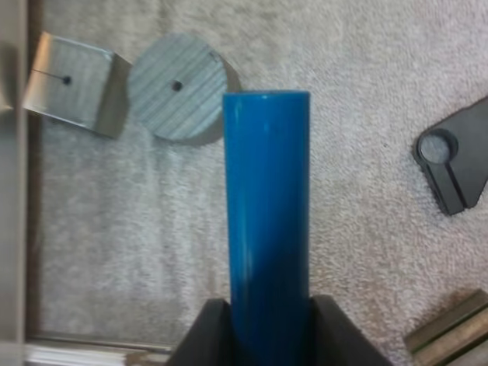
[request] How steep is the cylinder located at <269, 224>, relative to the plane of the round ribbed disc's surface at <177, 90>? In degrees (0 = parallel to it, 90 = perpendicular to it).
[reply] 9°
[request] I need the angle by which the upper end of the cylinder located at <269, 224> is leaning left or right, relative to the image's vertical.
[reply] Right by 2°
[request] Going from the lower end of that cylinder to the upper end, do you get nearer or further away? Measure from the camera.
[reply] Nearer
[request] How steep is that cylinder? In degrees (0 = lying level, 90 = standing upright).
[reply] 11°
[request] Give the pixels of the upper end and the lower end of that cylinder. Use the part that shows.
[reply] <272, 91> and <265, 365>
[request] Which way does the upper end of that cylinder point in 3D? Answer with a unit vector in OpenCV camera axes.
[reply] (0.02, -0.98, -0.18)
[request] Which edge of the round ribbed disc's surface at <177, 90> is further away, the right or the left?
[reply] Left
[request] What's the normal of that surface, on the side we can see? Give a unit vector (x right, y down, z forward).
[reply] (-0.24, 0.01, -0.97)
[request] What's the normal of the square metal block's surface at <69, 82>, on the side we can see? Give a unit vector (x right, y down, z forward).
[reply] (-0.24, 0.01, -0.97)
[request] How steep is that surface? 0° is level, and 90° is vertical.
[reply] 1°
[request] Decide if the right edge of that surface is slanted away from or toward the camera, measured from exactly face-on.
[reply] Toward
